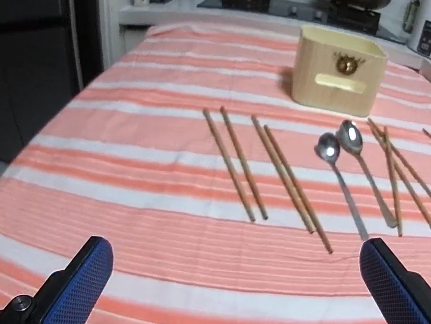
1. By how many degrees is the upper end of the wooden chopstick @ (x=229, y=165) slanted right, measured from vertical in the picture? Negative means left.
-23
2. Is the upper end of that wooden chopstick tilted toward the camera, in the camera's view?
no
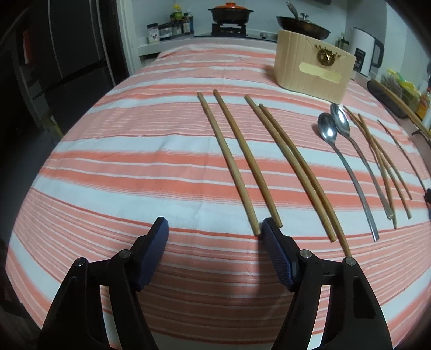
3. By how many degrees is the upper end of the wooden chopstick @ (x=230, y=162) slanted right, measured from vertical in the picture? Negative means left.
-23
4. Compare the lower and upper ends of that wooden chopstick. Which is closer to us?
lower
